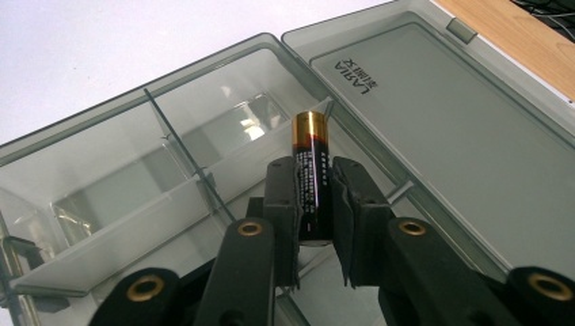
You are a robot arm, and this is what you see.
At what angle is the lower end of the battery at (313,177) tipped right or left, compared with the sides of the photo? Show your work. Ends: lower (319,245); upper (308,111)
Result: 5° right
